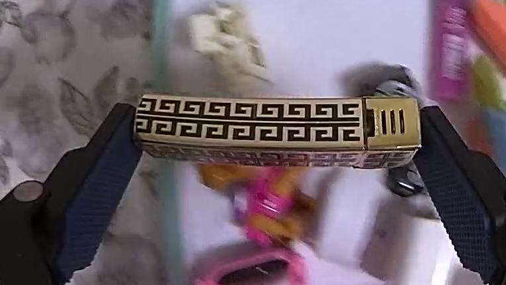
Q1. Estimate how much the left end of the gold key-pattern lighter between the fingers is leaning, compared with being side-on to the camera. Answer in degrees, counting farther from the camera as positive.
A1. 5

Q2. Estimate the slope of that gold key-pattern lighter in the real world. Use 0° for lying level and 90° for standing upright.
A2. 5°

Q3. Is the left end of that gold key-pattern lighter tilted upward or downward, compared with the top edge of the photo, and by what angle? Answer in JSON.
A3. {"direction": "up", "degrees": 1}

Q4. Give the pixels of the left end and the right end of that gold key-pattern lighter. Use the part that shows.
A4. column 133, row 125 and column 420, row 131

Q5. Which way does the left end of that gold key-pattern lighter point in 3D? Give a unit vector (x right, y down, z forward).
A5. [-0.99, -0.03, 0.14]

